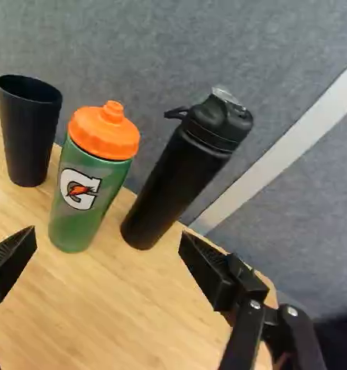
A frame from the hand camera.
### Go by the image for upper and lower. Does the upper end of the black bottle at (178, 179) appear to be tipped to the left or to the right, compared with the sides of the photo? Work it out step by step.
Ends: upper (237, 95); lower (130, 245)
Result: Right

